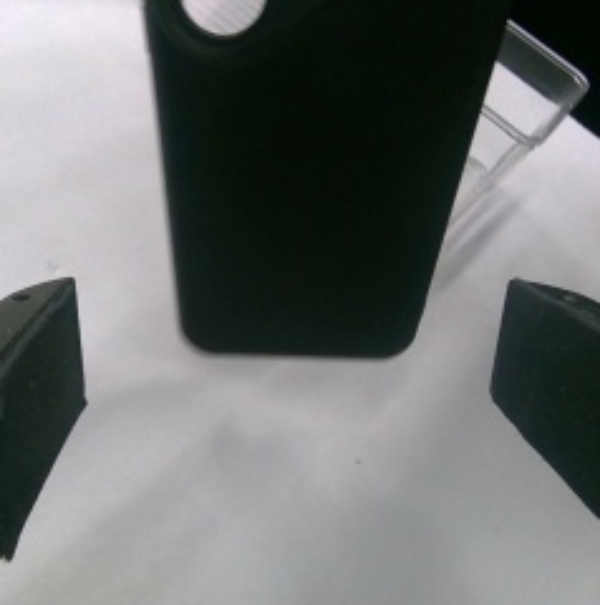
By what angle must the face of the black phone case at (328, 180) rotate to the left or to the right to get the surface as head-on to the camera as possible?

Turn it to the left by 8 degrees

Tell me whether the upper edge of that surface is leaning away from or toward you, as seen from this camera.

Toward me

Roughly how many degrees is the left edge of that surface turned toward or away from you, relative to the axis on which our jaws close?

Away from me by 1 degree

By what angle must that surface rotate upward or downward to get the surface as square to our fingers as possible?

Turn it upward by 20 degrees

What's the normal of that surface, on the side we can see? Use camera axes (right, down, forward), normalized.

[0.08, 0.60, -0.79]

